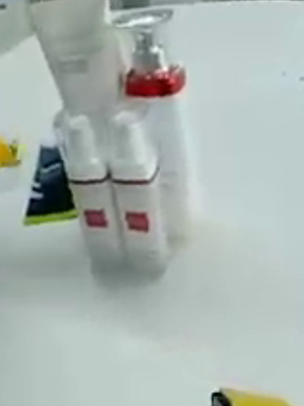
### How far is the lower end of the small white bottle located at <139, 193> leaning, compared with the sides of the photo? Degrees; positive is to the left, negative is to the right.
-10

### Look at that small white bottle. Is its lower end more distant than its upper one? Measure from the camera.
yes

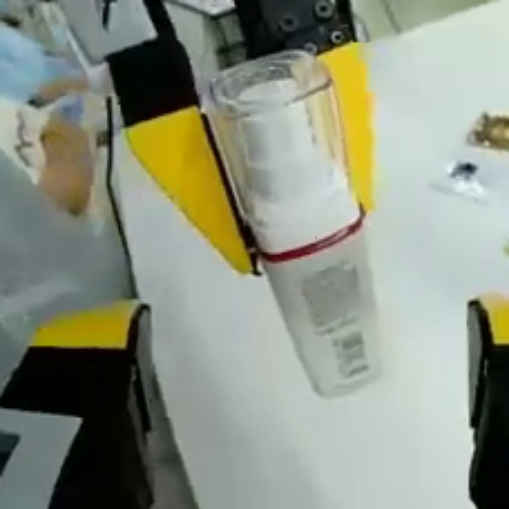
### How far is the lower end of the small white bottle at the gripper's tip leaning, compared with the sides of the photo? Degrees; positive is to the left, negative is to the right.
-14

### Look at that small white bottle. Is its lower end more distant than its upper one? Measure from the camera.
yes

